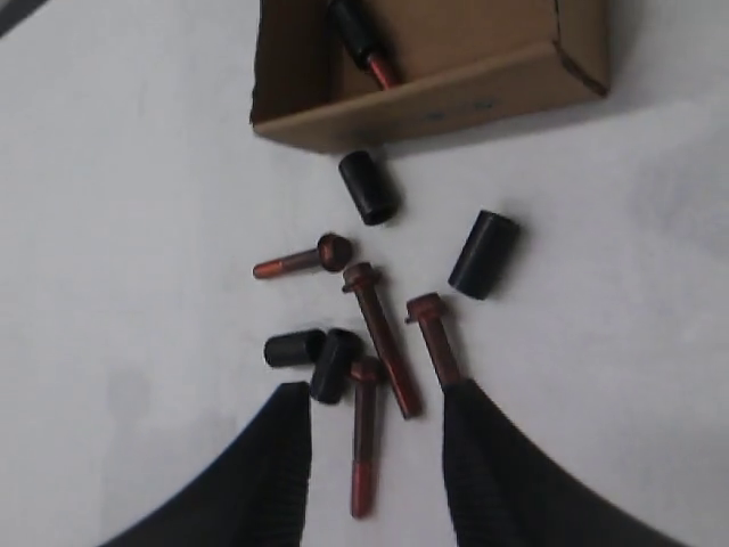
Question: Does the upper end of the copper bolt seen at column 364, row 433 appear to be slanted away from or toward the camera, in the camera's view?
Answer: Toward

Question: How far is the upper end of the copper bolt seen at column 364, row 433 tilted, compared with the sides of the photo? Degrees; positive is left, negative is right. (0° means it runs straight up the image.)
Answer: -2

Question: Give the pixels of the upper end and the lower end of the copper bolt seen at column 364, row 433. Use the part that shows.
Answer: column 367, row 357 and column 362, row 518

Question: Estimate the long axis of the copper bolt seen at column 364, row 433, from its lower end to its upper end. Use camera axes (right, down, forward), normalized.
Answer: x=0.03, y=-0.99, z=-0.15

